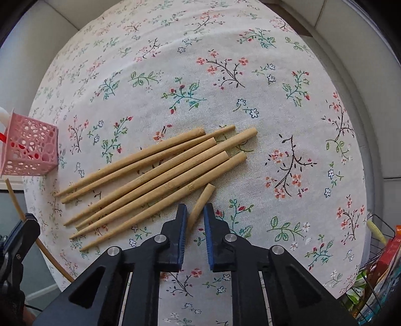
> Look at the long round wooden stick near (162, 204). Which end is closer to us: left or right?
The right end
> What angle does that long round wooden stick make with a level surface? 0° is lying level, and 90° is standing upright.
0°
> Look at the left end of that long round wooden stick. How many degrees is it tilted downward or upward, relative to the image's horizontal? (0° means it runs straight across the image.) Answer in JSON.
{"direction": "down", "degrees": 30}
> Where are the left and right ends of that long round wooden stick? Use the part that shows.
(79, 250) and (245, 154)
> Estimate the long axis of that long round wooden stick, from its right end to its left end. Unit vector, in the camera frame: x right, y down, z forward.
x=-0.85, y=0.53, z=0.08
